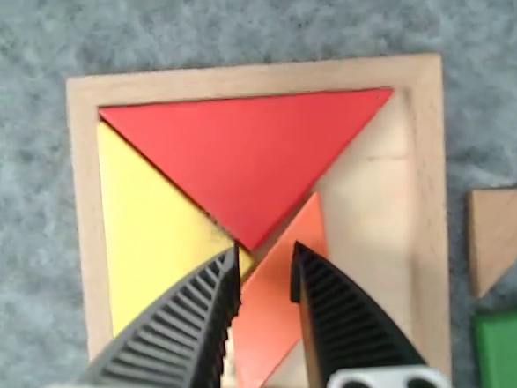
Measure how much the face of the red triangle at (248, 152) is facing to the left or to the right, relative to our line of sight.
7° left

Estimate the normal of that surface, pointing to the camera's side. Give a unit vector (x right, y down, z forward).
[-0.10, -0.03, -0.99]

